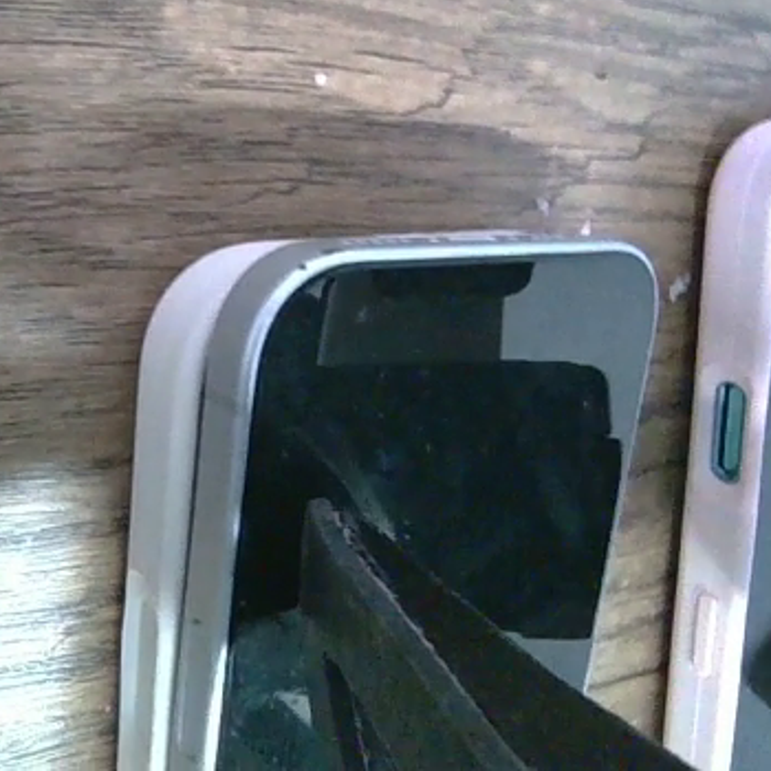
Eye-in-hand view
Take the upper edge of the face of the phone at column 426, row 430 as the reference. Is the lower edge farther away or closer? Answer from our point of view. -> farther away
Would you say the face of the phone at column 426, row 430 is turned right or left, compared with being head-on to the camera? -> right
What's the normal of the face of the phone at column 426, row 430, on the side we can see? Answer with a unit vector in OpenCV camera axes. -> (0.68, 0.29, -0.67)
